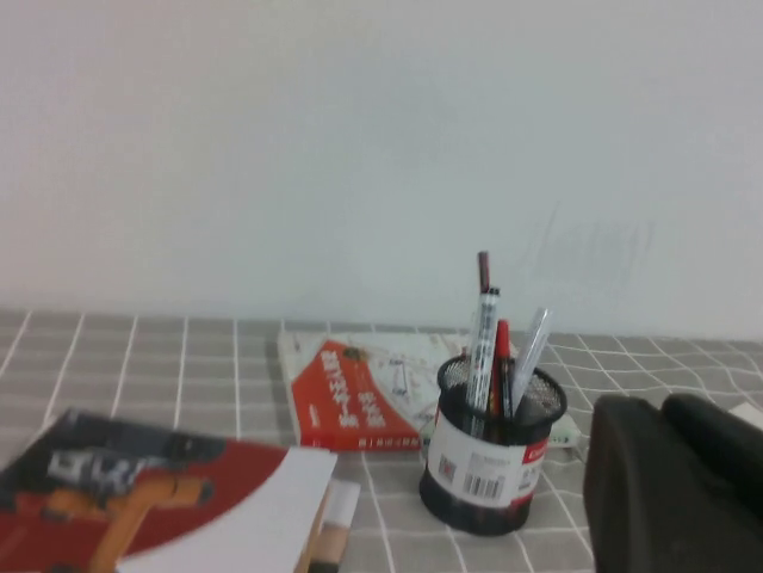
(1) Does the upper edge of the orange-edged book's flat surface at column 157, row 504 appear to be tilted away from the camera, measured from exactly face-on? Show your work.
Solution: Normal (right, down, forward): x=0.10, y=-0.91, z=-0.39
Result: yes
